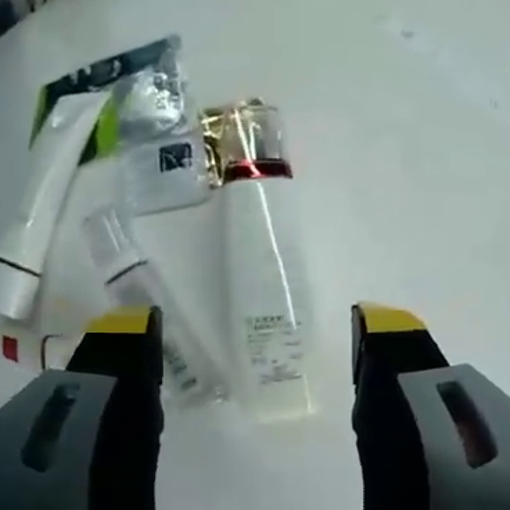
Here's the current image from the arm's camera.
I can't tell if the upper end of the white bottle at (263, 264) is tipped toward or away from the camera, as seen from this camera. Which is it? away from the camera
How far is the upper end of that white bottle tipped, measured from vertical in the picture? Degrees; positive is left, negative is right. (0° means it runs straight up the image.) 4
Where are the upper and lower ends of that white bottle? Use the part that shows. (253, 104) and (273, 420)
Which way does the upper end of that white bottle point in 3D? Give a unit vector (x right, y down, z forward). (-0.05, -0.97, 0.24)
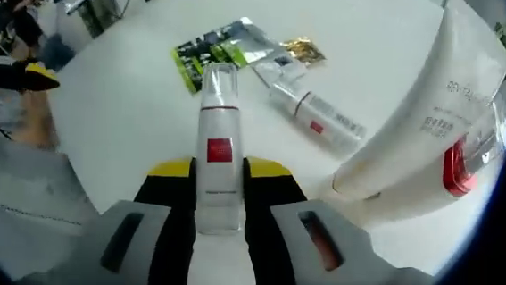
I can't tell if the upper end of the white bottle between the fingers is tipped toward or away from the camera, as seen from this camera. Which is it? away from the camera
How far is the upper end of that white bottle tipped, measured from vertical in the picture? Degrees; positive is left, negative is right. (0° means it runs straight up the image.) -1
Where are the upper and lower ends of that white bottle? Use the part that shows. (220, 63) and (217, 234)
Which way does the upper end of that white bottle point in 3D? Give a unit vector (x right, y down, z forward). (-0.06, -0.95, 0.31)
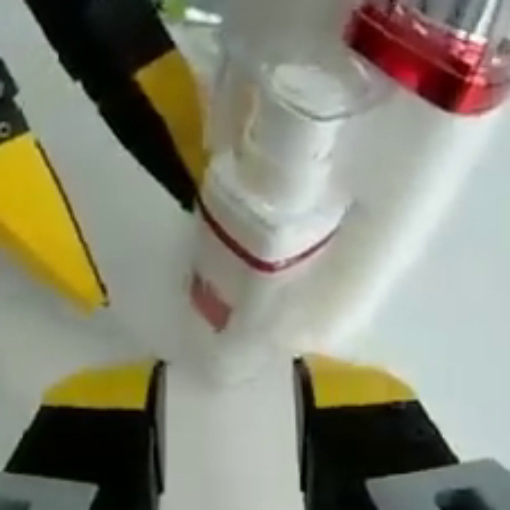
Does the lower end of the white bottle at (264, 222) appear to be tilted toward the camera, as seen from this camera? nope
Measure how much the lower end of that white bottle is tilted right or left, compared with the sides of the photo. left by 19 degrees
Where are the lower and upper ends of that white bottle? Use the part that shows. (208, 376) and (315, 66)
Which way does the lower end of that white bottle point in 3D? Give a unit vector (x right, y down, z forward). (-0.24, 0.69, 0.68)
